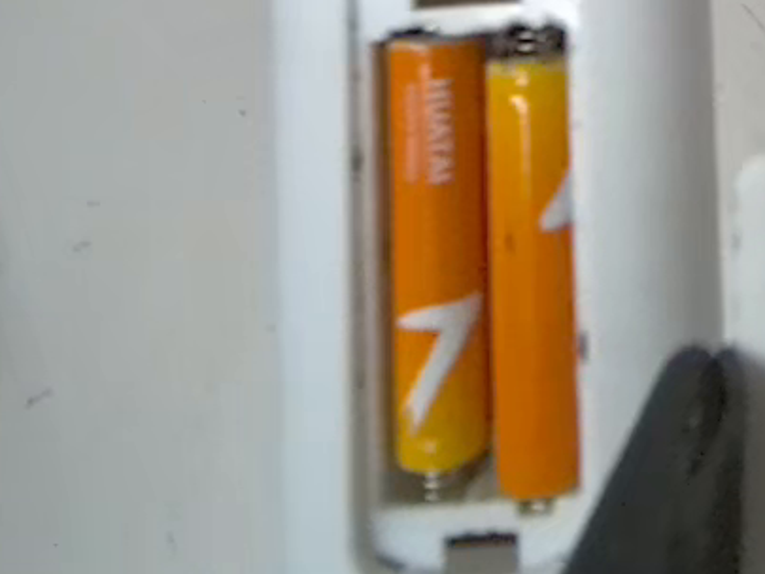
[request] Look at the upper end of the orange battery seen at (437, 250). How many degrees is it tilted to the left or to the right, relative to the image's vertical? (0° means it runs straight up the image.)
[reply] 2 degrees left
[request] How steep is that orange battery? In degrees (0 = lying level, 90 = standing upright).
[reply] 34 degrees
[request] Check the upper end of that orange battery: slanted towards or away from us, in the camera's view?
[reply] Towards
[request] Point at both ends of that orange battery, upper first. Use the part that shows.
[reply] (428, 30) and (447, 495)
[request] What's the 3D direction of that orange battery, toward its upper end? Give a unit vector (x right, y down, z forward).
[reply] (-0.11, -0.96, -0.27)
